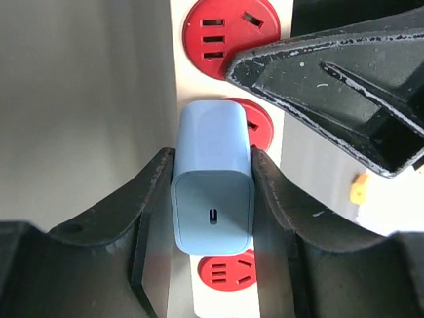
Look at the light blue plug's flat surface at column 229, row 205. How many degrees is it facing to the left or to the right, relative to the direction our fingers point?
2° right.
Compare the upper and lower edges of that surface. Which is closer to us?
Upper.
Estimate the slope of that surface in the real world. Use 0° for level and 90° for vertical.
55°.
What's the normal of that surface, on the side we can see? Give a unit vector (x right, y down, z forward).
x=0.02, y=0.61, z=-0.79
